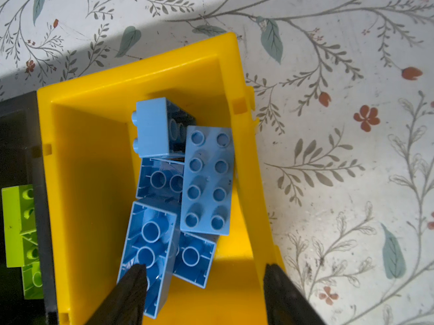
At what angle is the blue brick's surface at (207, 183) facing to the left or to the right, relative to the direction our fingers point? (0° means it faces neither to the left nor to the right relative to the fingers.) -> 10 deg to the left
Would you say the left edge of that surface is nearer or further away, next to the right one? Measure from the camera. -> further away
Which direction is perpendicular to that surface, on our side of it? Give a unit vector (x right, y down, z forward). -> (-0.12, -0.02, -0.99)
